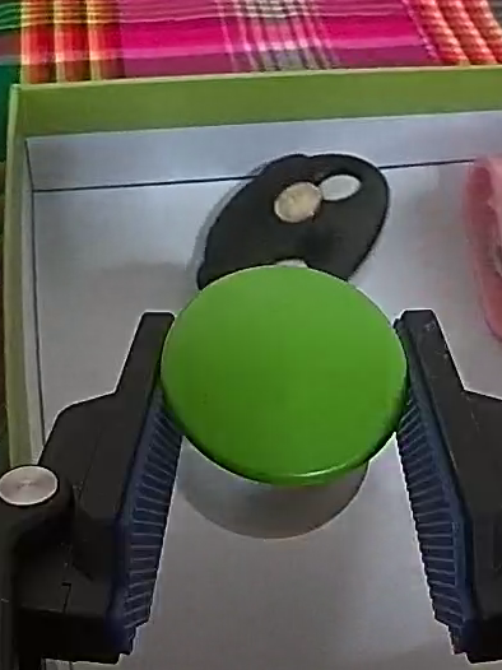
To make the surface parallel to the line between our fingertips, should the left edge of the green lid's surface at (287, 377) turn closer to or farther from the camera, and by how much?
Turn it 6 deg farther from the camera

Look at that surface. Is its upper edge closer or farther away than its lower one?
Farther away

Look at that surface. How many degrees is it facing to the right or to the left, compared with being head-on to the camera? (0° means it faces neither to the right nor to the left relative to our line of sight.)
7 deg right

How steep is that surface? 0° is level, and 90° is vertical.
3 deg

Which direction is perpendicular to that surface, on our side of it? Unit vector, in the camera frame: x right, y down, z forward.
[0.07, -0.46, -0.89]

